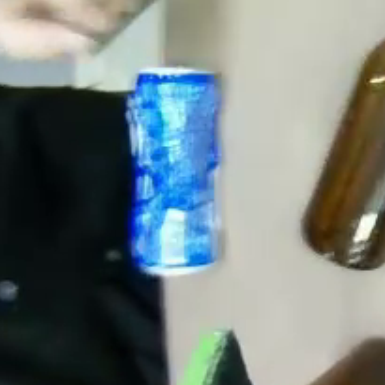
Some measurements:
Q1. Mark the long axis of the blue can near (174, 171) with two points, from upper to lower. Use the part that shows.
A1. (171, 68) and (179, 274)

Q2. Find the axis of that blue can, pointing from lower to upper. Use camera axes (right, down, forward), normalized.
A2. [-0.04, -0.98, -0.20]

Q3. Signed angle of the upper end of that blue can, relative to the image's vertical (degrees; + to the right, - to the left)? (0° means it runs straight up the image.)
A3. -2

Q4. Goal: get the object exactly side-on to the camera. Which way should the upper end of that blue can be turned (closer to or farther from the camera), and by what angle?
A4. turn it 10° farther from the camera

